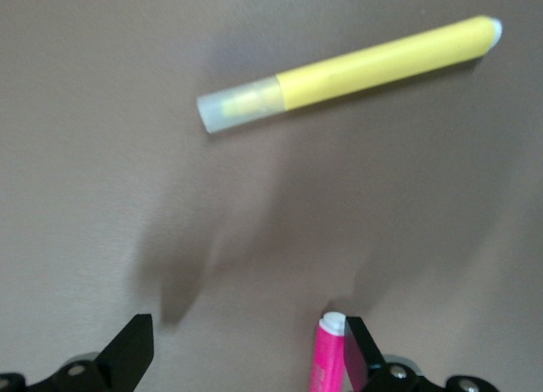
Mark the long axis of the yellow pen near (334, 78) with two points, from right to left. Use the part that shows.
(501, 30) and (201, 116)
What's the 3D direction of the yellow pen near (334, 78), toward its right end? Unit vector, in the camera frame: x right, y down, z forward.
[0.96, -0.28, 0.00]
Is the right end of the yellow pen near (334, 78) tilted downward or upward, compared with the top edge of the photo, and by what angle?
16° up
